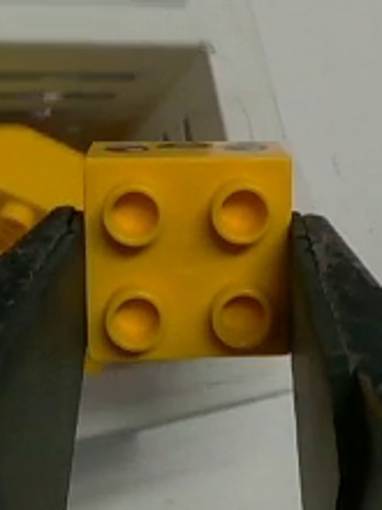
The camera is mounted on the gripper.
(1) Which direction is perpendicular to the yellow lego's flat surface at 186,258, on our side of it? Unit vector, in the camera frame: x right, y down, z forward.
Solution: x=0.00, y=0.20, z=-0.98
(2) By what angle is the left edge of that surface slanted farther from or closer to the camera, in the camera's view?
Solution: 0°
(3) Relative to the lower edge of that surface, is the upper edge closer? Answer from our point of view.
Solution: Yes
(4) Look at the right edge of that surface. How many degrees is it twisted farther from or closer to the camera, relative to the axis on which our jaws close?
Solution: 3° farther from the camera
